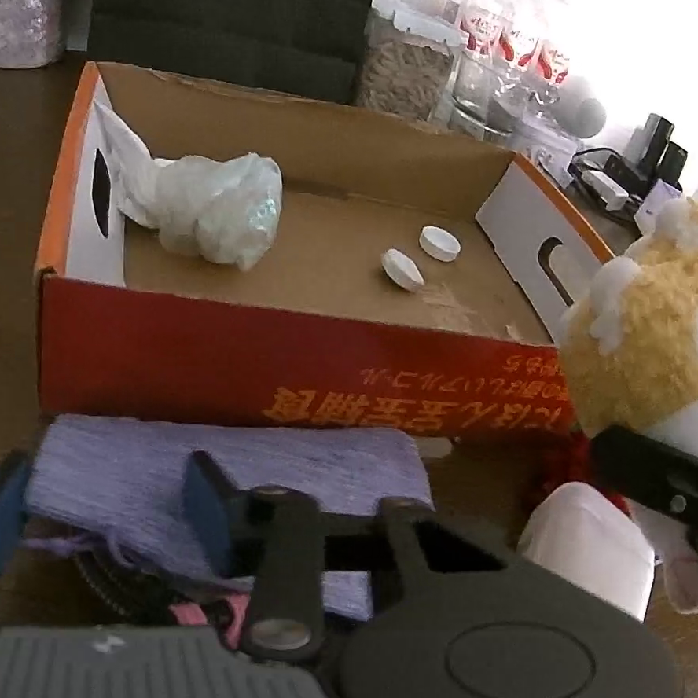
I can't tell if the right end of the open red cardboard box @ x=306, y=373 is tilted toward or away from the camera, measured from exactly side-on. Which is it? Away from the camera.
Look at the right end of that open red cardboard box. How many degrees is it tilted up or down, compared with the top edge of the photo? 5 degrees down.
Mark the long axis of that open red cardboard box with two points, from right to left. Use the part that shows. x=576, y=396 and x=32, y=344
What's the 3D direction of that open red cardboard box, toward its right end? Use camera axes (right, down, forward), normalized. x=0.90, y=0.10, z=0.43
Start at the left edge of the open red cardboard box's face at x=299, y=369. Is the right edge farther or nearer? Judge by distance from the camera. Farther.
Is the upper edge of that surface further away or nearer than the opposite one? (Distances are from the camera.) Nearer.
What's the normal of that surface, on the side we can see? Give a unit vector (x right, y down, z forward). x=0.22, y=0.73, z=-0.64
